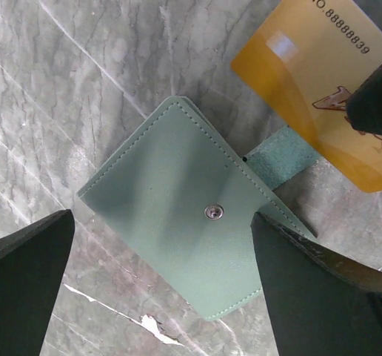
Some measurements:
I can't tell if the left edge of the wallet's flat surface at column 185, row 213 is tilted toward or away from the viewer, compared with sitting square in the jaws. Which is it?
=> away from the viewer
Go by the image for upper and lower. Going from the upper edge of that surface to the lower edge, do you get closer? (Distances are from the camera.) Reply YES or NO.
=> NO
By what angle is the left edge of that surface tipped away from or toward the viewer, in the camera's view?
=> away from the viewer by 8 degrees
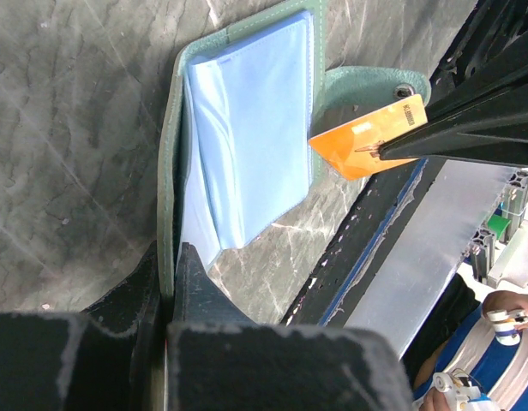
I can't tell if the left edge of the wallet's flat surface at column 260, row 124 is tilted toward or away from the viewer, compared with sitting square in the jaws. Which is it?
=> toward the viewer
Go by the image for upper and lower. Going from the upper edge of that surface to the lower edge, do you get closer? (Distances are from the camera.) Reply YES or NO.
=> NO
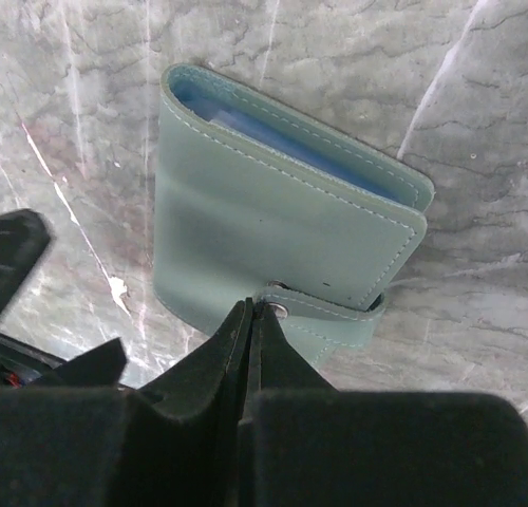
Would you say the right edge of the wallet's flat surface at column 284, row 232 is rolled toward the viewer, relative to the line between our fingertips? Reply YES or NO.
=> YES
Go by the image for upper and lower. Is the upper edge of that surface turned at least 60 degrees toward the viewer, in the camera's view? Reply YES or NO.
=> NO
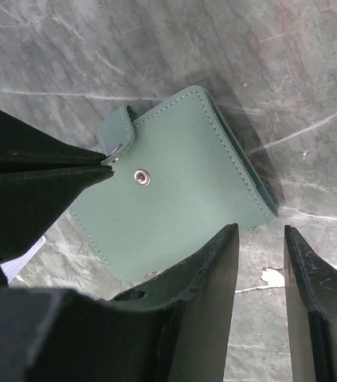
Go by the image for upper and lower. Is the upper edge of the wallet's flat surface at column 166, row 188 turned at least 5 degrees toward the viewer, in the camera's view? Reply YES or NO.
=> YES
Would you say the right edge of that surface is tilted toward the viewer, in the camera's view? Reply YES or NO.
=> YES
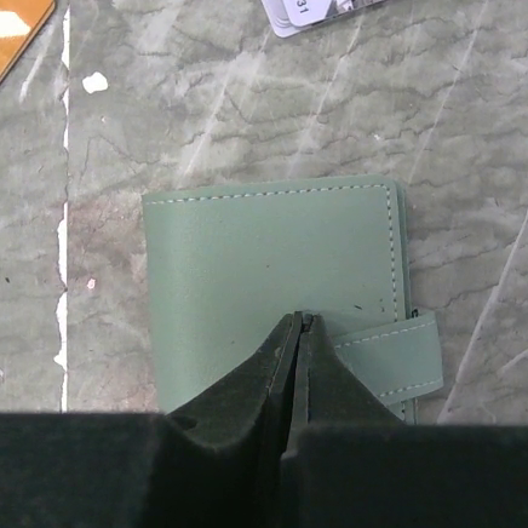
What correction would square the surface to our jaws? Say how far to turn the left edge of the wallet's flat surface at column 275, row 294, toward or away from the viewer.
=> turn it away from the viewer by 1 degree
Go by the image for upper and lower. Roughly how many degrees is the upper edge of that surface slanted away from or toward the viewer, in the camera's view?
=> toward the viewer by 9 degrees
